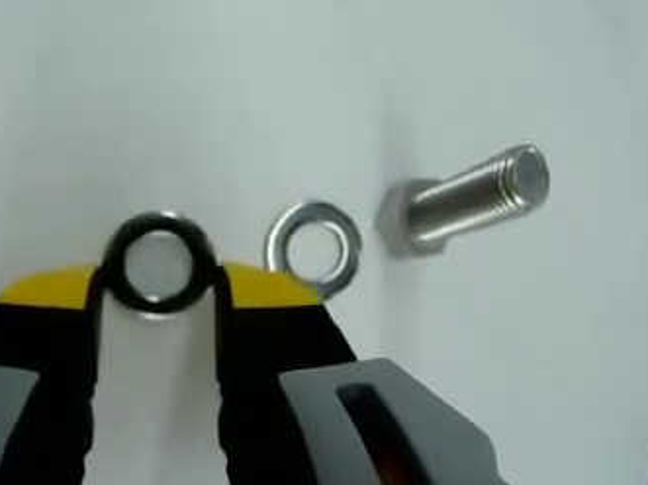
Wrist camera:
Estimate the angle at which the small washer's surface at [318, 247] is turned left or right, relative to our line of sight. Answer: right by 20°
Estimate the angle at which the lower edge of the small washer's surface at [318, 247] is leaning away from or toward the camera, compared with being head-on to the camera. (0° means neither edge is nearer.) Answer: toward by 5°
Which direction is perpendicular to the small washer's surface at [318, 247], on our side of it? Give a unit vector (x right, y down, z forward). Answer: [0.36, -0.09, -0.93]
